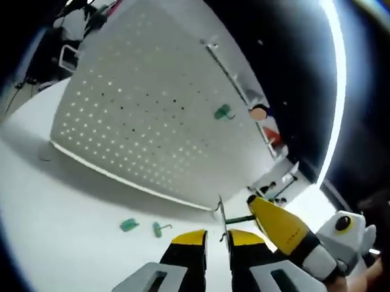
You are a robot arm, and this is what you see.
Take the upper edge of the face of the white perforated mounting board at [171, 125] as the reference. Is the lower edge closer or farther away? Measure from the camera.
farther away
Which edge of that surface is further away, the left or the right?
the right edge
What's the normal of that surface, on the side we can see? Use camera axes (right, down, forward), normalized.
x=0.30, y=0.57, z=-0.77
